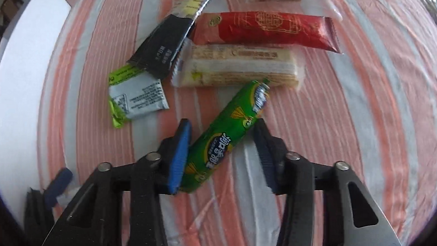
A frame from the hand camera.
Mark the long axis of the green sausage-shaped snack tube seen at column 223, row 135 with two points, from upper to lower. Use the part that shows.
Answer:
column 264, row 77 and column 178, row 190
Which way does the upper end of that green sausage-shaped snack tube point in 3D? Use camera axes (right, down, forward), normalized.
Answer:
(0.60, -0.80, 0.05)
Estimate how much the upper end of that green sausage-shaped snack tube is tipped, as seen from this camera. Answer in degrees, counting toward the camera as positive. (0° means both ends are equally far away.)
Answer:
0
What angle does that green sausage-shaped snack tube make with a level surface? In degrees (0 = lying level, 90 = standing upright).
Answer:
1°
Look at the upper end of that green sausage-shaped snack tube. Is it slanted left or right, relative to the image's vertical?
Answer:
right
